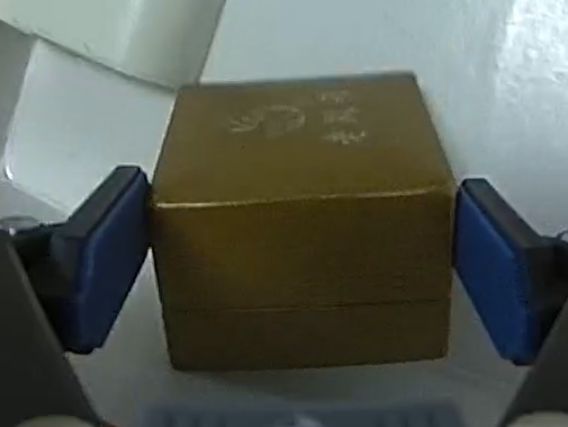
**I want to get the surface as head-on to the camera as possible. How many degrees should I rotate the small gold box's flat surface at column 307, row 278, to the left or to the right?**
0°.

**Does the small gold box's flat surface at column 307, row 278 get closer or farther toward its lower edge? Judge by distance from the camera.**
Farther.

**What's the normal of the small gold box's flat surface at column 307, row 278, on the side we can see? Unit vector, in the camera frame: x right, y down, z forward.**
x=-0.03, y=0.49, z=-0.87

